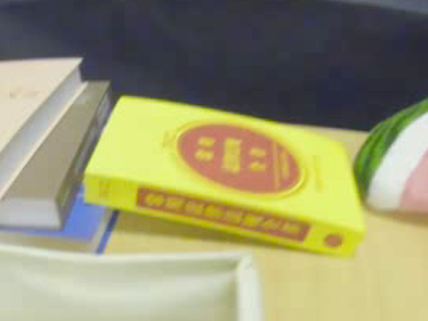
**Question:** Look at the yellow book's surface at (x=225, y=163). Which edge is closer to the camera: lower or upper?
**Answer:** the lower edge

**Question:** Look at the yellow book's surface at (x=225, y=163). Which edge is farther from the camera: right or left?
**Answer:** the right edge

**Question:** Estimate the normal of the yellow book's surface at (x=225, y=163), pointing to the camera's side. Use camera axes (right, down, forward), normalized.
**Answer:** [0.22, -0.80, -0.56]

